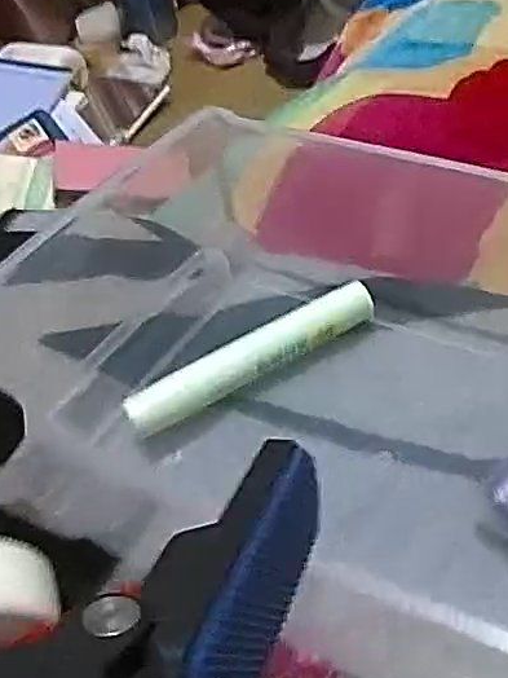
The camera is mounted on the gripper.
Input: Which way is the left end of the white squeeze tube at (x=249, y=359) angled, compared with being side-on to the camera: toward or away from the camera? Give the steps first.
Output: Ends: left (x=130, y=423); right (x=370, y=294)
Axis, right to left (right, down, forward): [-0.86, 0.45, -0.26]
Result: Toward
